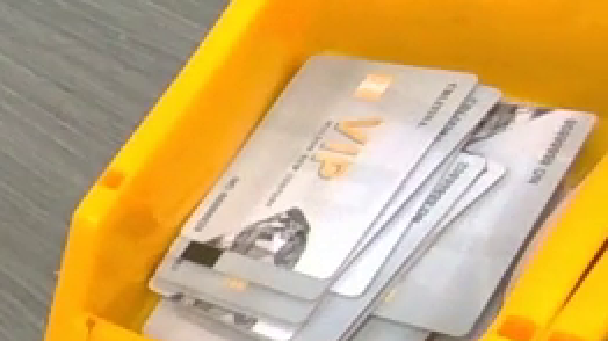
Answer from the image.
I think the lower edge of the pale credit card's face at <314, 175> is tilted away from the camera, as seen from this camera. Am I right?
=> No
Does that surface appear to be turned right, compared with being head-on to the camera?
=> No
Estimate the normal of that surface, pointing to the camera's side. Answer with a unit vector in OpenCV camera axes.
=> (-0.20, -0.58, -0.79)
